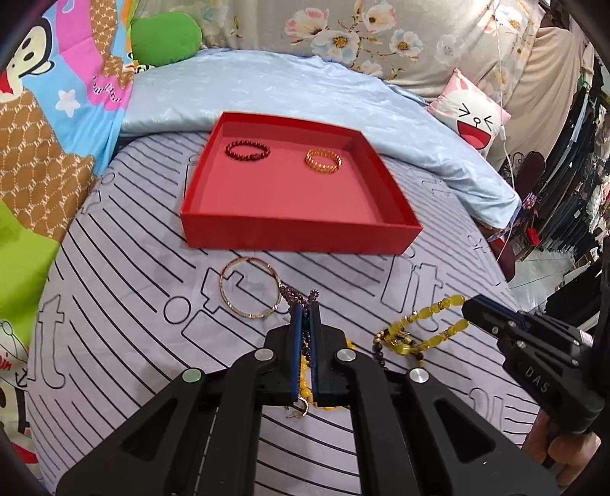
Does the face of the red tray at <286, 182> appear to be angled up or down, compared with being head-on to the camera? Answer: up
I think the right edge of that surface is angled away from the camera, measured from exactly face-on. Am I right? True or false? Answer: true
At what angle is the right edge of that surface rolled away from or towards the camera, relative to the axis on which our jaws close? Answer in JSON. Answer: {"direction": "away", "degrees": 12}
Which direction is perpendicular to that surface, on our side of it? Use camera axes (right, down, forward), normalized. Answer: [0.23, -0.59, -0.78]
